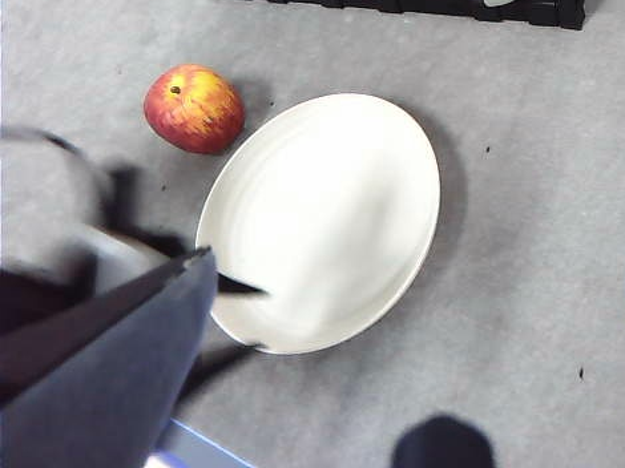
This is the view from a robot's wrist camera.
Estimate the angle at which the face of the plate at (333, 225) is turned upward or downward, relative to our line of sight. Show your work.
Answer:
Normal (right, down, forward): (-0.49, -0.32, -0.81)
Result: Upward by 22 degrees.
